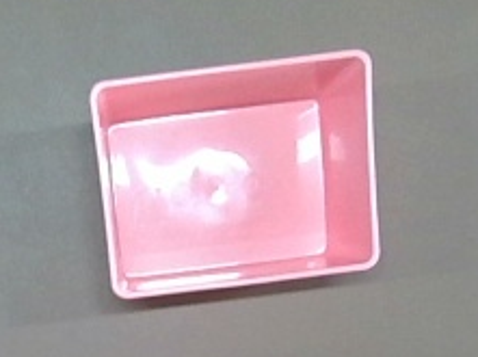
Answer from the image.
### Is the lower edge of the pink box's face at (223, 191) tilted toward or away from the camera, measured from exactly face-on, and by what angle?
toward the camera by 4 deg

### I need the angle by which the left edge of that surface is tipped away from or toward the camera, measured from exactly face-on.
toward the camera by 9 deg

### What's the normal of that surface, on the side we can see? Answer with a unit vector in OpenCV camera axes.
[0.18, -0.09, -0.98]

